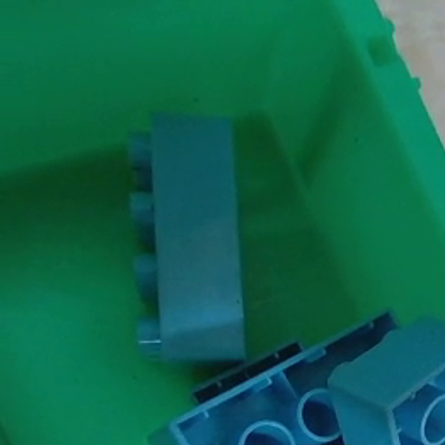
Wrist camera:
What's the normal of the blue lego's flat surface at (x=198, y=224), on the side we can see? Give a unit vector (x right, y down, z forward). x=0.07, y=-0.28, z=-0.96
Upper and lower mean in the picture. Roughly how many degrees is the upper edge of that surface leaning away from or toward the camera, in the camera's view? 16° away
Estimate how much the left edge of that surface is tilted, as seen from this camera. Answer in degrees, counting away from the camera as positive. -2
